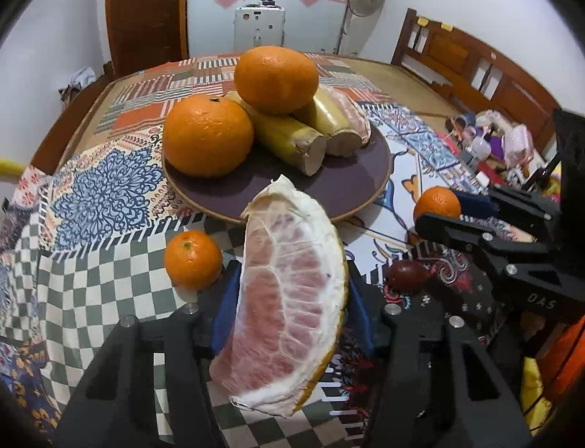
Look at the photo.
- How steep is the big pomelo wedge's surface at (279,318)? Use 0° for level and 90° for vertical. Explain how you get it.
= Normal (right, down, forward): (-0.33, -0.36, -0.87)
Up: (0.09, -0.56, -0.82)
Result: 27 degrees
